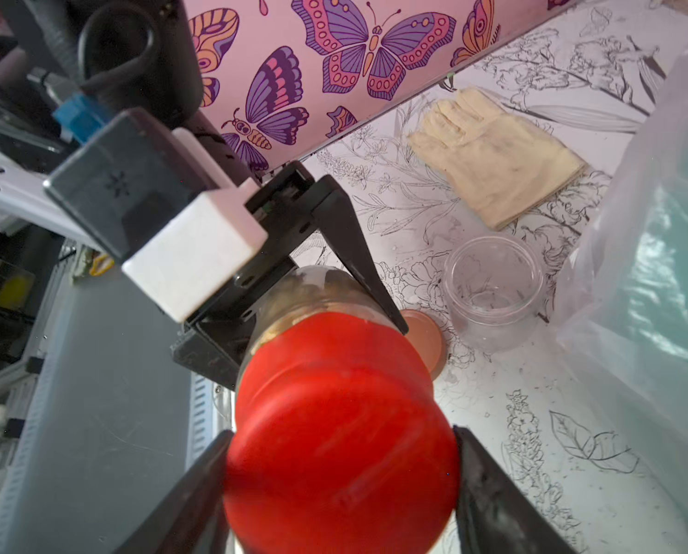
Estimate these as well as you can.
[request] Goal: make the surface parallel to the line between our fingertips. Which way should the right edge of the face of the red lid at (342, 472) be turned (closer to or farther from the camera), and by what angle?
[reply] turn it 4 deg closer to the camera
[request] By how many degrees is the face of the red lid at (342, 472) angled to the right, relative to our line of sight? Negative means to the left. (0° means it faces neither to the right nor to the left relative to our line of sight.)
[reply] 4
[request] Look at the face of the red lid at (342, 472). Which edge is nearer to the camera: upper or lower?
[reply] the upper edge
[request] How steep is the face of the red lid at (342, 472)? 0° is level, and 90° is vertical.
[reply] 44 deg
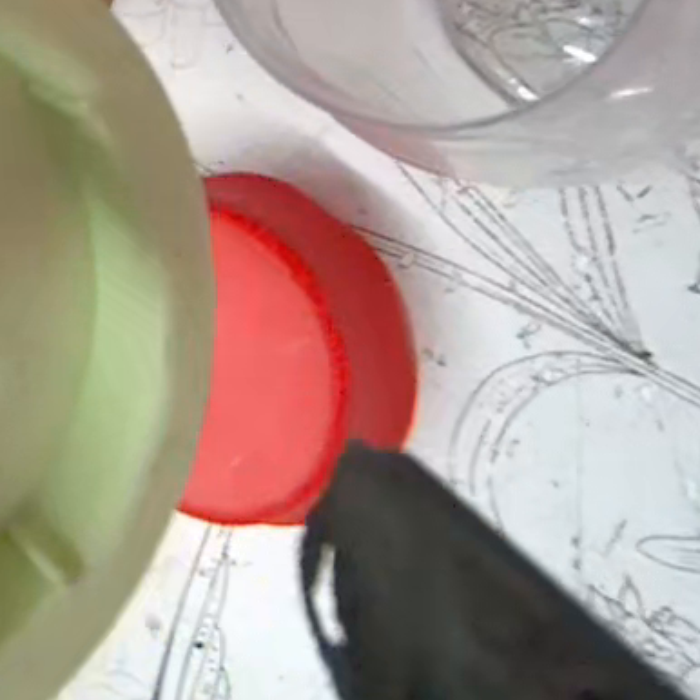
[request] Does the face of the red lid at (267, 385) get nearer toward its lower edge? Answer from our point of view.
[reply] no
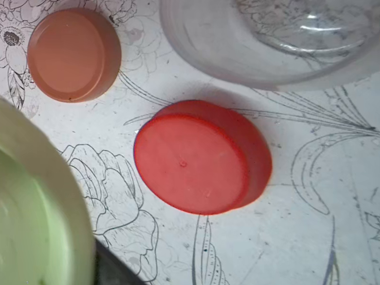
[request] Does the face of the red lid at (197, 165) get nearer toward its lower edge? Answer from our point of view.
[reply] no
